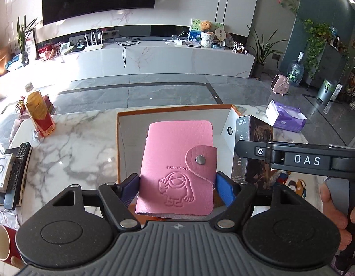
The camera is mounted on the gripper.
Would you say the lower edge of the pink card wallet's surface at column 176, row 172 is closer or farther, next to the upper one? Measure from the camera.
Closer.
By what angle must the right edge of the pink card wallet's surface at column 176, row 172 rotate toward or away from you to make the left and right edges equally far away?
Turn it 6 degrees away from me.
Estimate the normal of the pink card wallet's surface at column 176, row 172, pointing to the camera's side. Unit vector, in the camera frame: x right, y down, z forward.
x=-0.09, y=-0.51, z=-0.86
